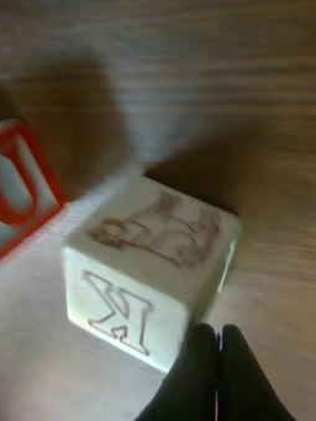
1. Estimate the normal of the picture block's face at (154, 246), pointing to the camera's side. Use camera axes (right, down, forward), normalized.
[0.00, -0.70, -0.72]
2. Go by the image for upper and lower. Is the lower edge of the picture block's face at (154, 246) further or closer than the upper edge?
closer
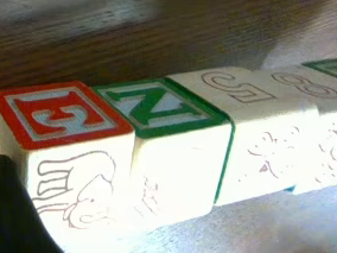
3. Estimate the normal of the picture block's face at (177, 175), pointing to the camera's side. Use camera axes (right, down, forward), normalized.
[0.61, 0.47, -0.63]
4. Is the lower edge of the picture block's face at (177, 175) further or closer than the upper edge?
further
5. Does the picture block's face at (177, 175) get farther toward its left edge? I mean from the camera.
no
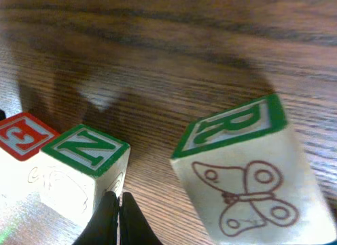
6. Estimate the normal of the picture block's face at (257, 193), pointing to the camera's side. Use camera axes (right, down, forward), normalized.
[-0.25, 0.37, -0.89]
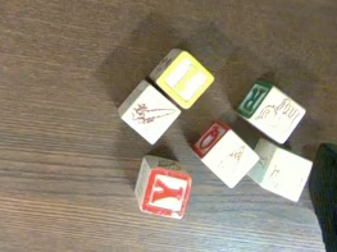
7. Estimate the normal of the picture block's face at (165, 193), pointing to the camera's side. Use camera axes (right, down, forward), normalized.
[0.21, 0.22, -0.95]
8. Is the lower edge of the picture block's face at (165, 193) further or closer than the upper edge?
further
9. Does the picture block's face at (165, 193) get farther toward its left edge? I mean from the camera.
no
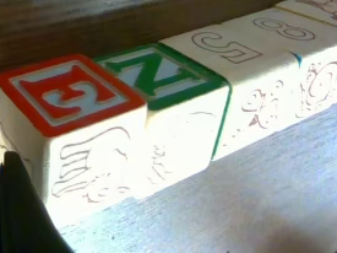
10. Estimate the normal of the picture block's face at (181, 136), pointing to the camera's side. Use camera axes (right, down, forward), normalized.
[0.68, 0.52, -0.52]
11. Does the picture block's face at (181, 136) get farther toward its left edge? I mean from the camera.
no
